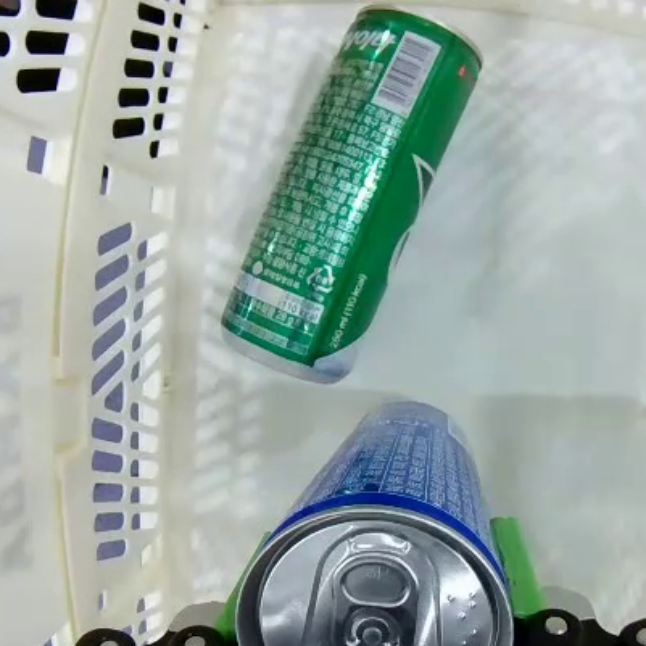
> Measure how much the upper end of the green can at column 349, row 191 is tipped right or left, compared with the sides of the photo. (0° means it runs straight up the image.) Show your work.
Ends: upper column 430, row 19; lower column 275, row 367
Result: 24° right.
